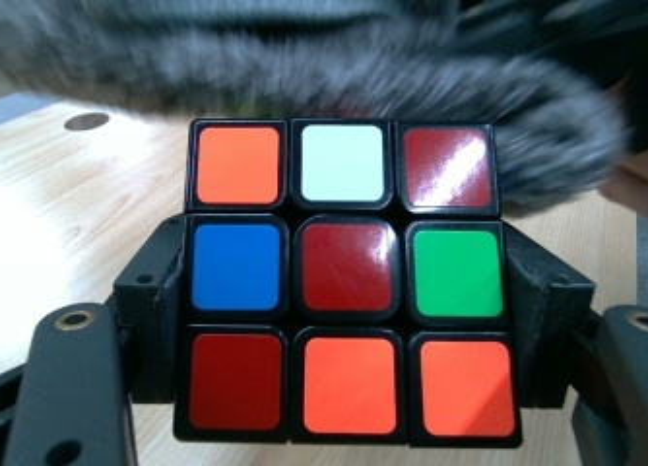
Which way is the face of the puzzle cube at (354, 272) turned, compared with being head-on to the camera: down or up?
Up

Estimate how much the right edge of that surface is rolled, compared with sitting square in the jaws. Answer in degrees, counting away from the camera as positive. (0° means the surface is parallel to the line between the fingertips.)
-2

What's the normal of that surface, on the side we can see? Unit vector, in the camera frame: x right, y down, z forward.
(0.05, -0.25, -0.97)

